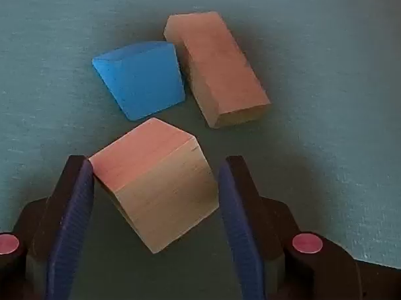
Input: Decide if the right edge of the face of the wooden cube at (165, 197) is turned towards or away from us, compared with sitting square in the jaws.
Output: away
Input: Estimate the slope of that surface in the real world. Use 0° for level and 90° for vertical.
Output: 49°
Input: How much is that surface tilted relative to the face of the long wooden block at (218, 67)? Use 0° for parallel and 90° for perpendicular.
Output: 48°
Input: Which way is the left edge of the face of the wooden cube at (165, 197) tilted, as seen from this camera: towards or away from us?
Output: towards
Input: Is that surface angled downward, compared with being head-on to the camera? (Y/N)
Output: Y
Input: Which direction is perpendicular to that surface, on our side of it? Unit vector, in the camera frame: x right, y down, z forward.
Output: (0.50, 0.33, -0.80)
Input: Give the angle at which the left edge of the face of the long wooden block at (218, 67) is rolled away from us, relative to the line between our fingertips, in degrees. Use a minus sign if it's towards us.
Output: -11
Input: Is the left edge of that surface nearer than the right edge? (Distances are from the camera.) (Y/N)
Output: Y
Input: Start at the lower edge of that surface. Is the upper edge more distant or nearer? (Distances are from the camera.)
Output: more distant
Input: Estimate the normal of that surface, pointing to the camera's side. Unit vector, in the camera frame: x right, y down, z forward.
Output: (0.28, -0.45, -0.85)
